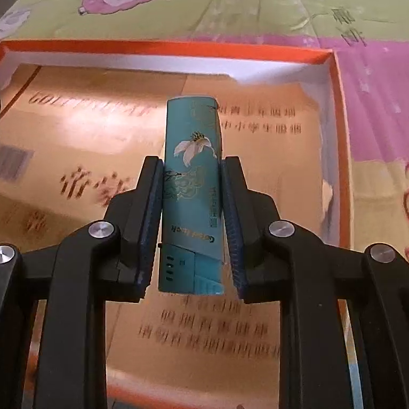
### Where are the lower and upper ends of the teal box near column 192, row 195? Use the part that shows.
column 190, row 294 and column 194, row 96

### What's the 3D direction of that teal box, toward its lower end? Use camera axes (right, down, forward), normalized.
x=0.00, y=0.93, z=-0.36

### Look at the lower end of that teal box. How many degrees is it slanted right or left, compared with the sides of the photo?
1° left

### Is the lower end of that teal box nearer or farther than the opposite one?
nearer

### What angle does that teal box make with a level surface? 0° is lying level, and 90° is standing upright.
2°

